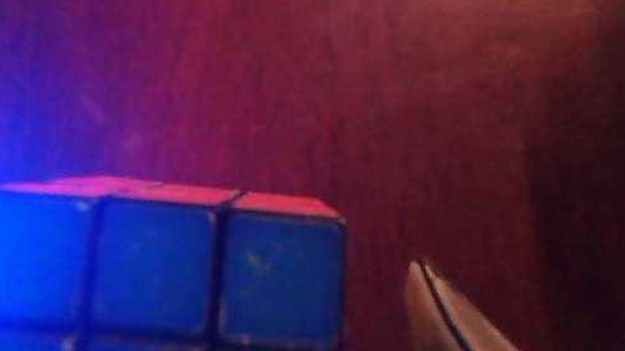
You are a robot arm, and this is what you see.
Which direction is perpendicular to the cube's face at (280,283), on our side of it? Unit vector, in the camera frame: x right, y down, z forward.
[0.09, 0.00, -1.00]
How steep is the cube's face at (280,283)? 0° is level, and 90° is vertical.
1 deg
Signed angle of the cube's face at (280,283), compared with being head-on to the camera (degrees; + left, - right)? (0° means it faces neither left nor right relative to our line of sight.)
-2
